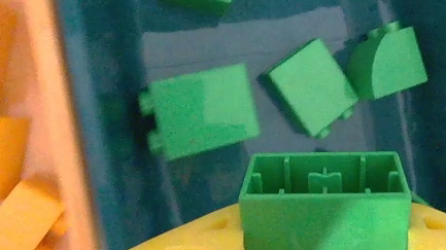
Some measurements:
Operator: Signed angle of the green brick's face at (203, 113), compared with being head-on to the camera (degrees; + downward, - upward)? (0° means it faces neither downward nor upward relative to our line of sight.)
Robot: 1
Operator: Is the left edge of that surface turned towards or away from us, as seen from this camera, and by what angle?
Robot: 5 degrees towards
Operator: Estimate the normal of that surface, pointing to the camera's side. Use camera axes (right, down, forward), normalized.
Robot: [0.13, 0.04, -0.99]
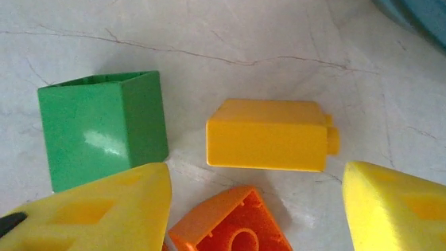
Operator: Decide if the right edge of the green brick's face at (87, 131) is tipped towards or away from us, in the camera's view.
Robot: Towards
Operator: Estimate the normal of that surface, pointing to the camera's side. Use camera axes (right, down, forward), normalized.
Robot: [-0.21, 0.29, -0.93]
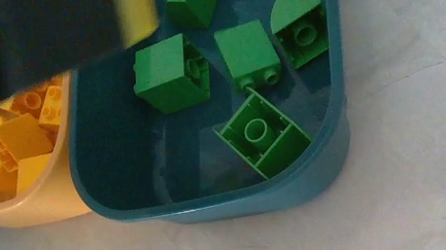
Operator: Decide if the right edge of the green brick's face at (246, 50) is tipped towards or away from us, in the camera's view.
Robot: Towards
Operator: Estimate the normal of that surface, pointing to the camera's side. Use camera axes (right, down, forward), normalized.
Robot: [-0.42, -0.42, -0.80]
